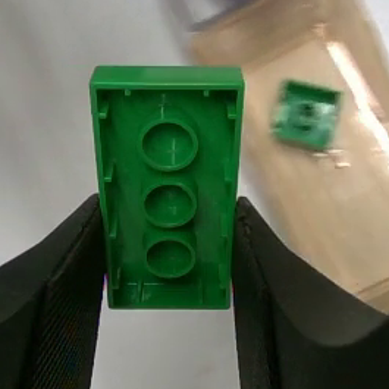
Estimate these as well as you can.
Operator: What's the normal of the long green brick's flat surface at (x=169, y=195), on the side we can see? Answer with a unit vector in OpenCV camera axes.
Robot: x=-0.02, y=0.56, z=-0.83
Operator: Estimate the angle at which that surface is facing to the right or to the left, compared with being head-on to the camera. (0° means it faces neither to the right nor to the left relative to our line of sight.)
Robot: 4° to the left.
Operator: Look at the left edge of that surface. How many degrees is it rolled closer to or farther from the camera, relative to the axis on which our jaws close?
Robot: 1° farther from the camera.
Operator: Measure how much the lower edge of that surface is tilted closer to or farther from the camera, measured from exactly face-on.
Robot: 34° farther from the camera.
